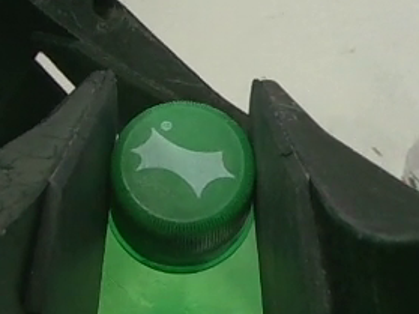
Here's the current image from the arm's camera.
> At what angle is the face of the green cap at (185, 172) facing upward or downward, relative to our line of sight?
Up by 20 degrees
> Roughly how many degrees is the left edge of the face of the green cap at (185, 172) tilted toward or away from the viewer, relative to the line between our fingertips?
0 degrees
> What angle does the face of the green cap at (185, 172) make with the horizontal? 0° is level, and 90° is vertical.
11 degrees
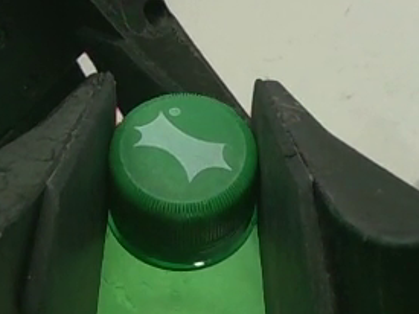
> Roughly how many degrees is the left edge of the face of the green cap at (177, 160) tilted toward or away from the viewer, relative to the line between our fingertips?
Toward by 3 degrees
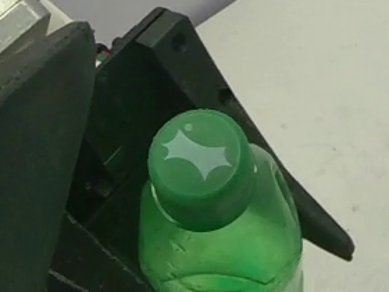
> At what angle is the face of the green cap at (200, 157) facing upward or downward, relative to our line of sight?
Up by 8 degrees
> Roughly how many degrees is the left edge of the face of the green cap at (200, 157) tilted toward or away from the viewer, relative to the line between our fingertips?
Away by 3 degrees
